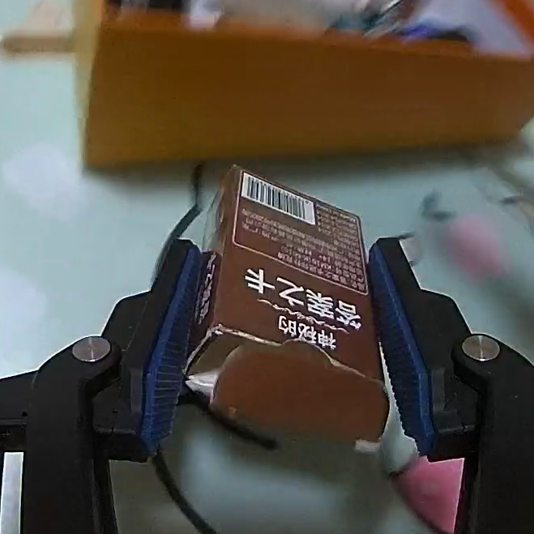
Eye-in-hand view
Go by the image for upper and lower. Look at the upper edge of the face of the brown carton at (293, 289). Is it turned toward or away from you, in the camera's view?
away
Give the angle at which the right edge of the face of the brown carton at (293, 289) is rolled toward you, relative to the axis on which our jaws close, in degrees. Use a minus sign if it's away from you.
-23
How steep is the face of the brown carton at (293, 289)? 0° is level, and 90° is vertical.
17°
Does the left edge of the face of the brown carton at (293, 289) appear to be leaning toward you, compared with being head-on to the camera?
yes
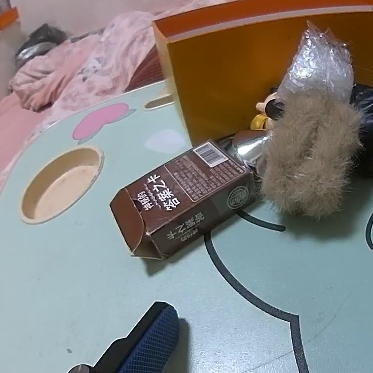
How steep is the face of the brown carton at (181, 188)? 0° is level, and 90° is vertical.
4°
